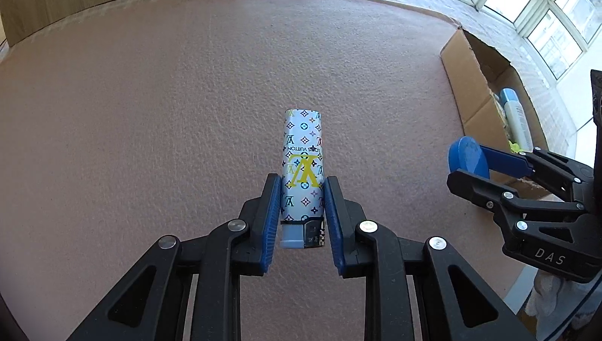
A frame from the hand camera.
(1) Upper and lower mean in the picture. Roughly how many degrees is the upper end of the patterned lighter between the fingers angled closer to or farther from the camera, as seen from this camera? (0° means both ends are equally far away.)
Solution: 18° farther from the camera
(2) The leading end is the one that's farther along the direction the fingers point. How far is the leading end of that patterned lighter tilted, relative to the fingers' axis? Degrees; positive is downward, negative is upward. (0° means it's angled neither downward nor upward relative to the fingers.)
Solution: -44
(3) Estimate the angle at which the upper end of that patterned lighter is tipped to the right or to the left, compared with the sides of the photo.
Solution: 1° to the right
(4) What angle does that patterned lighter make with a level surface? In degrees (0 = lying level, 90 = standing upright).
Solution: 2°
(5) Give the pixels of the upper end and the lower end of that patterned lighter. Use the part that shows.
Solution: (302, 108) and (301, 248)
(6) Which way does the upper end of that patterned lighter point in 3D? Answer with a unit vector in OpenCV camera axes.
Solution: (0.01, -0.95, 0.32)
